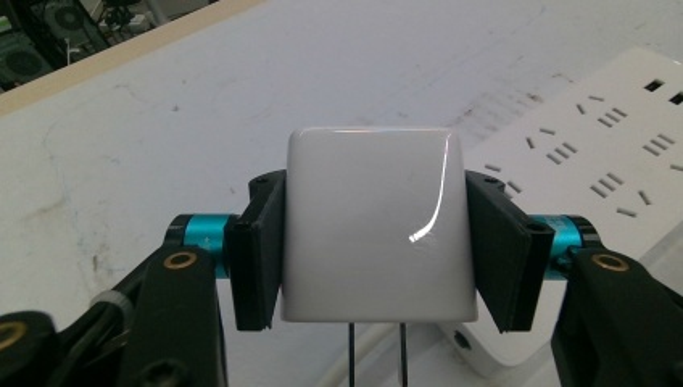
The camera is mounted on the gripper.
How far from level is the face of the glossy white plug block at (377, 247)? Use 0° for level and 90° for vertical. 29 degrees
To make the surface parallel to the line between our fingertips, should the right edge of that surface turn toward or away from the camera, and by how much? turn it away from the camera by 1 degree
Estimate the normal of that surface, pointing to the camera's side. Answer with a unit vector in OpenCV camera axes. (-0.02, -0.09, -1.00)
